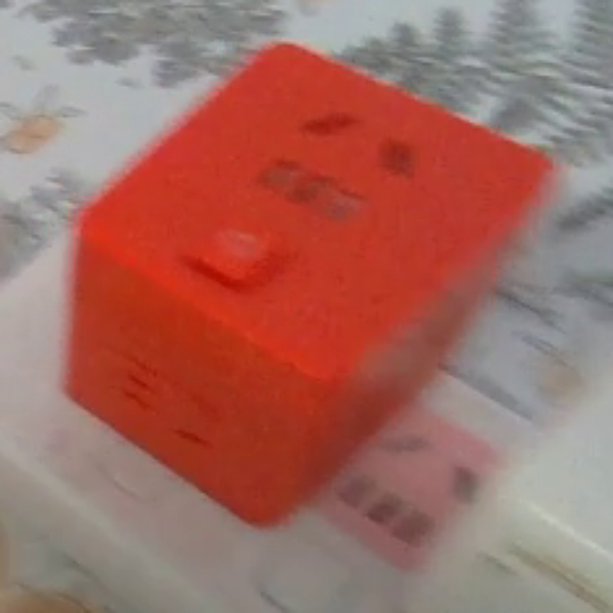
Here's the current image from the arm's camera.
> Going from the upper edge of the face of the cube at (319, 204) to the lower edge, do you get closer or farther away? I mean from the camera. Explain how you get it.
Normal (right, down, forward): (0.17, -0.58, -0.80)
Result: closer
